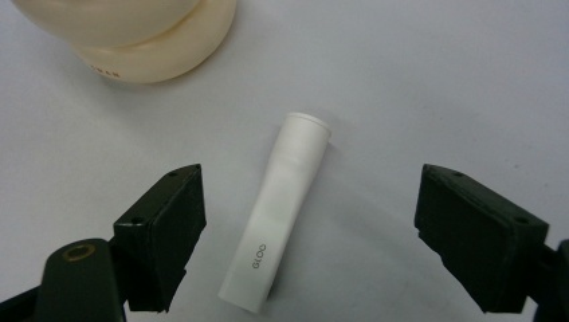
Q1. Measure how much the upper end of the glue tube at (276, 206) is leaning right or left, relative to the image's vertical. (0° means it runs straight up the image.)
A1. Right by 21 degrees.

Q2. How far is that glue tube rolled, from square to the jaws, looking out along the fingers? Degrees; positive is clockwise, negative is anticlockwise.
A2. 22

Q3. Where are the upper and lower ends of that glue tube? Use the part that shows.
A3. (310, 115) and (238, 306)

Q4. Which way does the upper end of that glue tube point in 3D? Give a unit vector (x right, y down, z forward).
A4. x=0.35, y=-0.93, z=0.10

